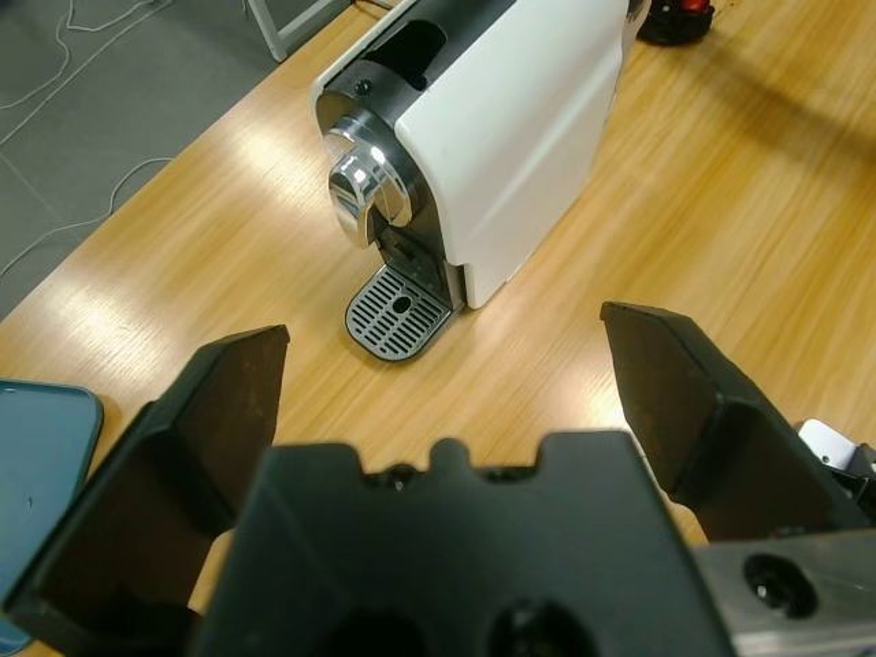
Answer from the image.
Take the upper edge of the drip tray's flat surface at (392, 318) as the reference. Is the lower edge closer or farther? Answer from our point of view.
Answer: Closer
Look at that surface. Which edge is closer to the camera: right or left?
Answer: Right
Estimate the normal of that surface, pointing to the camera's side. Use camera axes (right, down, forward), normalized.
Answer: [-0.12, -0.36, -0.93]
